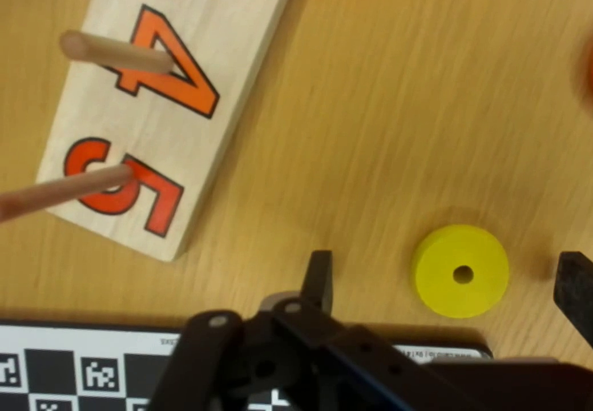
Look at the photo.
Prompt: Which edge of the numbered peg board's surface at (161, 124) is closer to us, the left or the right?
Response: Right.

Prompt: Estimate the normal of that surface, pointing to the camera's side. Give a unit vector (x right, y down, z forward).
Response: (-0.16, 0.24, -0.96)

